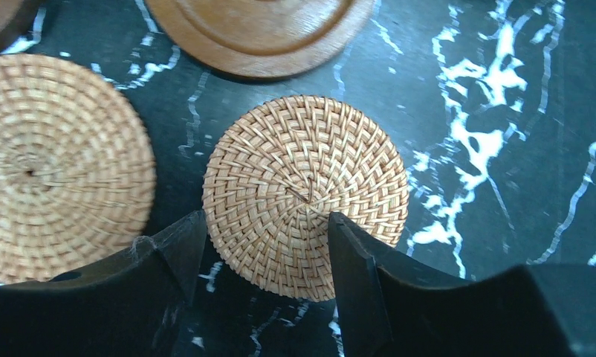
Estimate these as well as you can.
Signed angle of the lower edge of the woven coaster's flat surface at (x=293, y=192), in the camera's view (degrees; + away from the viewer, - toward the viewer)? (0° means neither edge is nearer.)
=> 8
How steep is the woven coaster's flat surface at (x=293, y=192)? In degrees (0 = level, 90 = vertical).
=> 3°
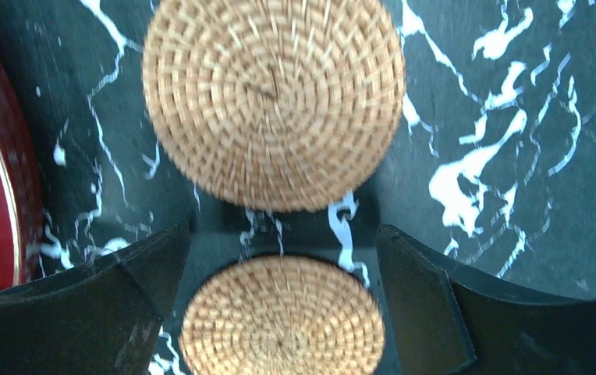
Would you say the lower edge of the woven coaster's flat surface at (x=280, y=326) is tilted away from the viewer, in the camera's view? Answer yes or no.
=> yes
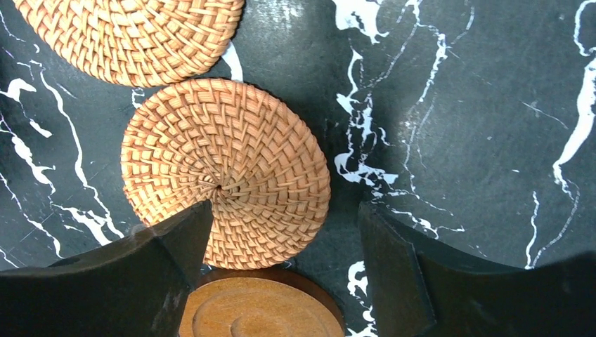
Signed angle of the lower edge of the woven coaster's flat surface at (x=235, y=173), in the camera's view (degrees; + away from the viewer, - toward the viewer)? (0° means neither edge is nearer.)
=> 26
